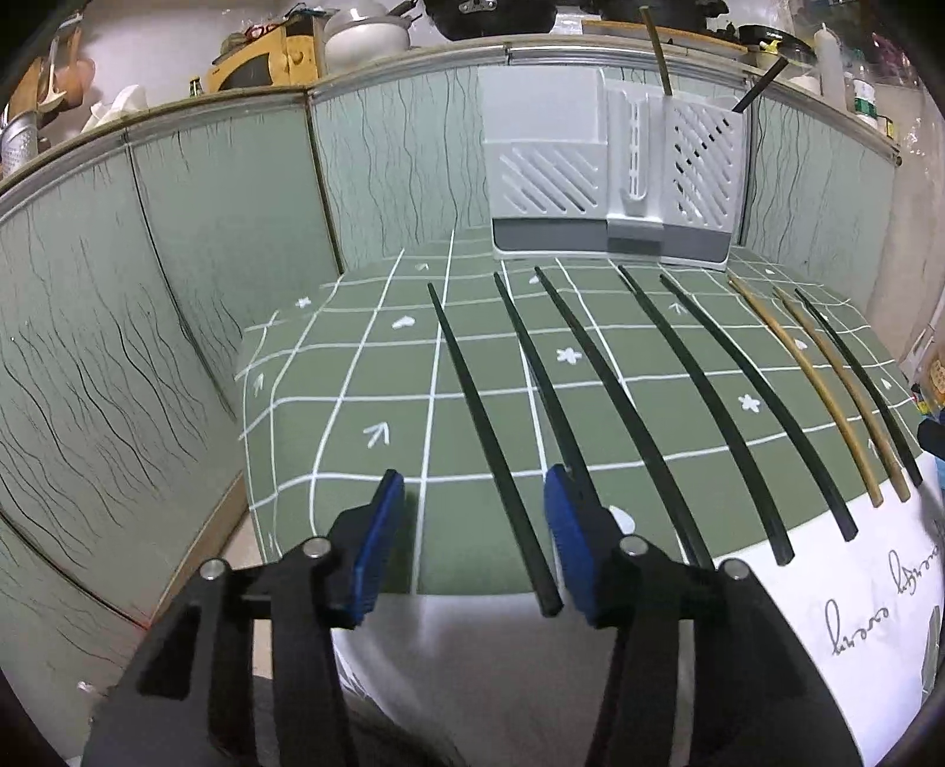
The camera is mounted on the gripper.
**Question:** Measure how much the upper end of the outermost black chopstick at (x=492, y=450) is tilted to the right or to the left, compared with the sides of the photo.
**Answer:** To the left by 21 deg.

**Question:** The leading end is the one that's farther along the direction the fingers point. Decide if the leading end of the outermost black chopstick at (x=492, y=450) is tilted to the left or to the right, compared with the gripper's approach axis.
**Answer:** To the left.

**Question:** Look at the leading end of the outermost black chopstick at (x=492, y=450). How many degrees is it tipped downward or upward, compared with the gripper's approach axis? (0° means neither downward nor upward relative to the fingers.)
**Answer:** Upward by 25 deg.

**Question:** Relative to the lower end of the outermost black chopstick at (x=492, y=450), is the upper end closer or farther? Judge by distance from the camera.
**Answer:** Farther.

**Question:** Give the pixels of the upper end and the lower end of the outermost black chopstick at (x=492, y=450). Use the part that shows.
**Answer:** (x=429, y=283) and (x=555, y=615)

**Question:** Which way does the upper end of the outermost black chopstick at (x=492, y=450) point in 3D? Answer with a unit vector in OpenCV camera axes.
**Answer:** (-0.24, -0.61, 0.75)

